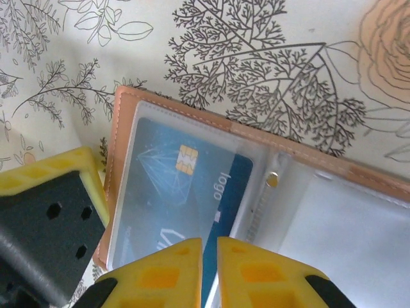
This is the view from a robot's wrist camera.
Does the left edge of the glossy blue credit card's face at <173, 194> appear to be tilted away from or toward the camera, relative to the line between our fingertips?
away from the camera
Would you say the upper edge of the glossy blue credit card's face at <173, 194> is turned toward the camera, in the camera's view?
yes
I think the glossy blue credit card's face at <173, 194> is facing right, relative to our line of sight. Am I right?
no
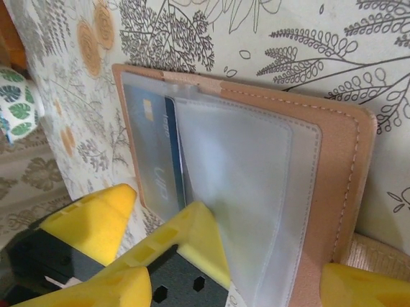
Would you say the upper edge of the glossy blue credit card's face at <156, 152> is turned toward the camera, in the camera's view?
yes
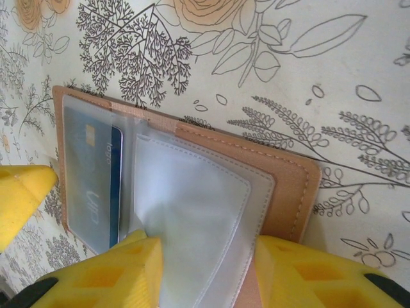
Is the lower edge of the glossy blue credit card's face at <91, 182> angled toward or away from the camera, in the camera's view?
away from the camera
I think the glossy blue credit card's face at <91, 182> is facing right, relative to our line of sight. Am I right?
no
